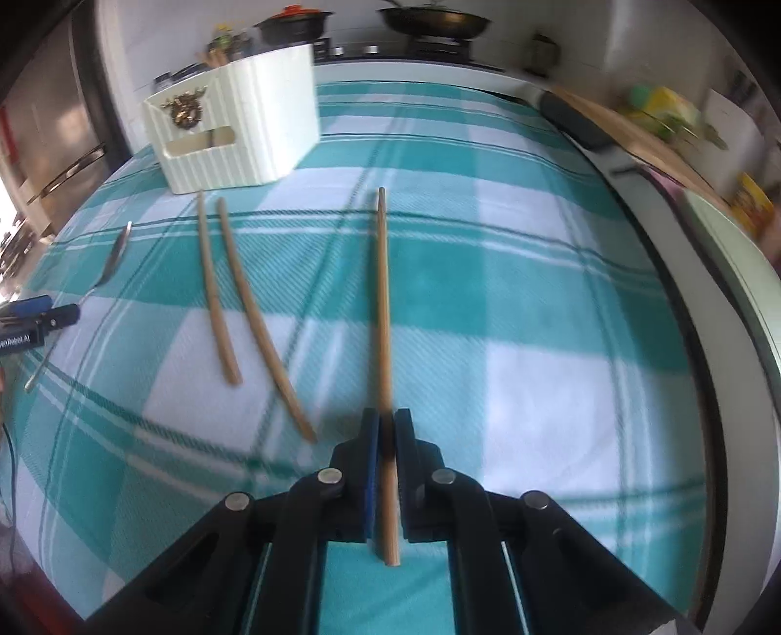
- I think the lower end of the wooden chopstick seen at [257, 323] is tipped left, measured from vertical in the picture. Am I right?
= nope
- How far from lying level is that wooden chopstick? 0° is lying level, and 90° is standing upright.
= 0 deg
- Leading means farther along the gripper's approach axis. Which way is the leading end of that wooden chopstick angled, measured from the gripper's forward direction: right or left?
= left
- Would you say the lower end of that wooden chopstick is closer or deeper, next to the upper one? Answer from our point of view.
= closer
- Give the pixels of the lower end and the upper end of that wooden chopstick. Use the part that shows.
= [312, 443] and [217, 198]
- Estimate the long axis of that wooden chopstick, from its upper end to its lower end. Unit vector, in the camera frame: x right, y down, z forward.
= (0.53, 0.70, -0.48)
